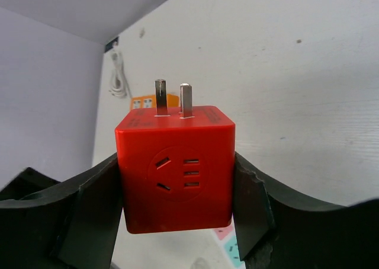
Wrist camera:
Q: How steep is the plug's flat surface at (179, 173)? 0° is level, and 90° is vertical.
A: 55 degrees.
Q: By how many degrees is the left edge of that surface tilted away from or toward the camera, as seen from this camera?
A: Toward the camera by 2 degrees.
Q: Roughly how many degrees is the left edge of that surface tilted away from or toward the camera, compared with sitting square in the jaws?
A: Toward the camera by 4 degrees.
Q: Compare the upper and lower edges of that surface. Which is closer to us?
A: The upper edge.
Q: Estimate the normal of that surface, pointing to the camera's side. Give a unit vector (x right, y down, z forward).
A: (0.07, 0.30, -0.95)
